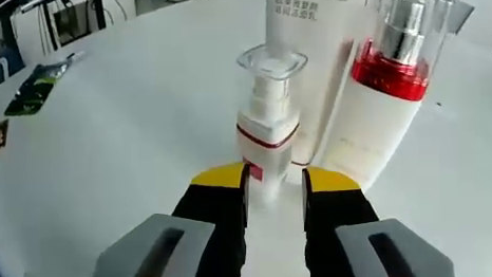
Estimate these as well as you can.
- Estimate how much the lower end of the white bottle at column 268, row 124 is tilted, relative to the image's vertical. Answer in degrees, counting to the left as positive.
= 2
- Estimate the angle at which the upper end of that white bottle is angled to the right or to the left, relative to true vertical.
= left by 2 degrees
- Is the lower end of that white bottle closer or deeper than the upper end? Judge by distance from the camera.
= deeper
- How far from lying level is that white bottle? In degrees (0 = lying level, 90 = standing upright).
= 81 degrees
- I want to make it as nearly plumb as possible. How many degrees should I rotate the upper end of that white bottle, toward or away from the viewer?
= turn it toward the viewer by 9 degrees
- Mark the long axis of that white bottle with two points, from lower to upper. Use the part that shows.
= column 265, row 201 and column 272, row 46
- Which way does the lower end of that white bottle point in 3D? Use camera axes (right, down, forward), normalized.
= (0.02, 0.77, 0.63)
